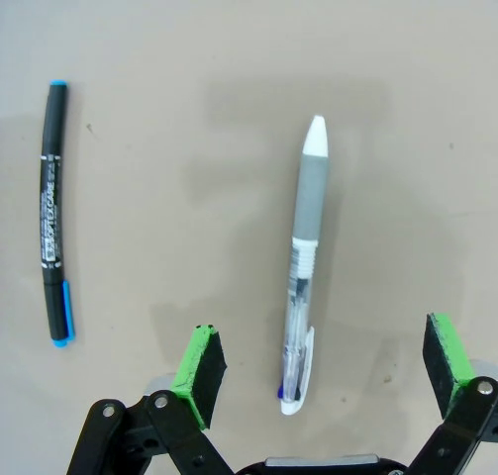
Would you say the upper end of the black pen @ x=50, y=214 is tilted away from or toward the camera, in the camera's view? toward
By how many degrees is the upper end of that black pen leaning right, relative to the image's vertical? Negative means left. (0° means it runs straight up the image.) -1
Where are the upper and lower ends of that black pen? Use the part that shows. x=59, y=81 and x=65, y=346
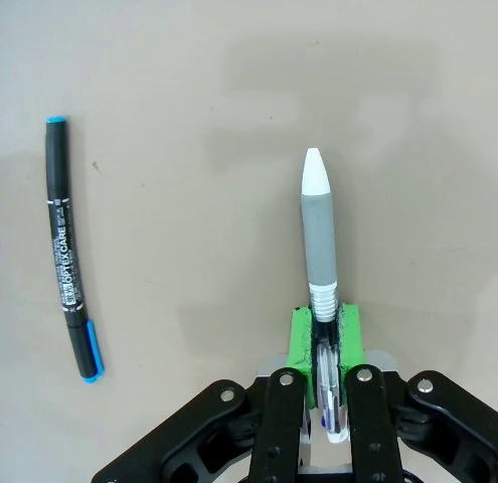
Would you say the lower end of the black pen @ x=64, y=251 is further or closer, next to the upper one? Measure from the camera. further
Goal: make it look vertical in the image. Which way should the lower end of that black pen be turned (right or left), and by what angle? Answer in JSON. {"turn": "left", "degrees": 8}
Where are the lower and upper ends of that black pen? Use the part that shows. x=95, y=382 and x=56, y=116
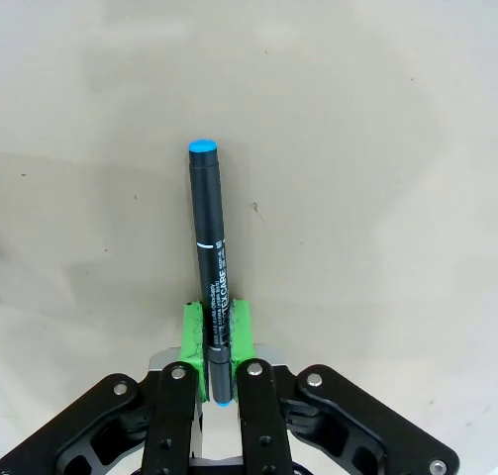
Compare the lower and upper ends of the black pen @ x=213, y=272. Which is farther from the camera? lower
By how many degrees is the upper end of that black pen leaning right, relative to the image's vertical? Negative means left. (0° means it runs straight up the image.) -4
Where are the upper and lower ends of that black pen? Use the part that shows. x=202, y=139 and x=223, y=405
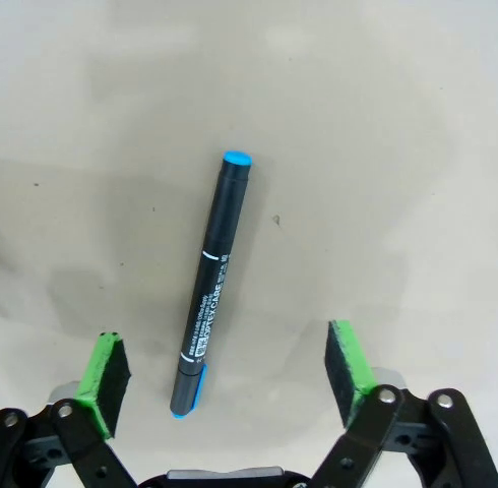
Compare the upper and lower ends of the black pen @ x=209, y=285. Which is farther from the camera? lower
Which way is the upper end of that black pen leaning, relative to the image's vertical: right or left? right
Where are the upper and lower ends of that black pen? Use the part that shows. x=238, y=151 and x=181, y=418
